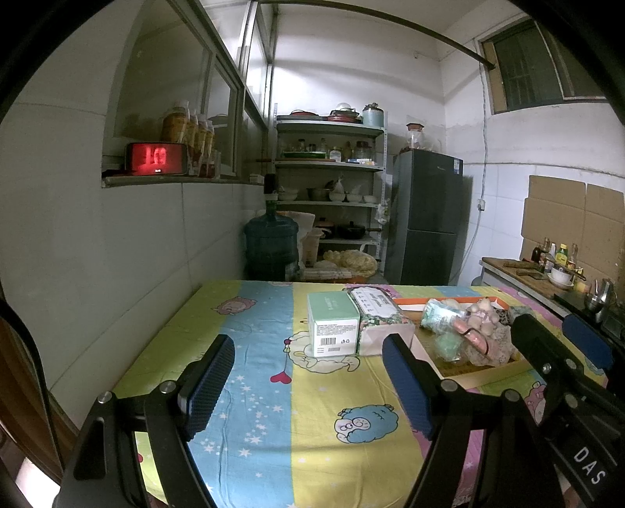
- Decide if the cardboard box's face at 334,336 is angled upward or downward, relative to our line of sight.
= Down
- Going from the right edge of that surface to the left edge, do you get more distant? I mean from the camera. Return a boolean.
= False
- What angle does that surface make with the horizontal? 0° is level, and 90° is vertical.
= 89 degrees
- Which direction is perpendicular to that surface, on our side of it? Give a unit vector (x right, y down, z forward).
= x=0.13, y=0.24, z=-0.96
